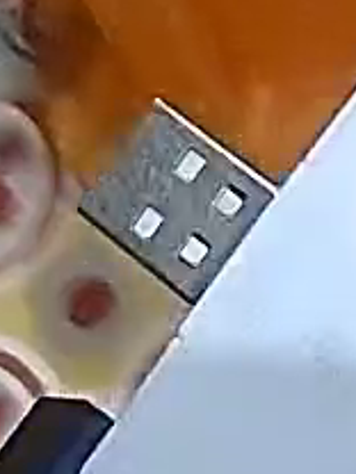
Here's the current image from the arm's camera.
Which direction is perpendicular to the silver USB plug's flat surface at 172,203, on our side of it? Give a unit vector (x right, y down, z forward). [-0.30, -0.13, -0.94]
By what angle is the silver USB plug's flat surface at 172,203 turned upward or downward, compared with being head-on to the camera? 9 degrees up
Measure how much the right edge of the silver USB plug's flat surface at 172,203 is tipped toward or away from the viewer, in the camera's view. 18 degrees toward
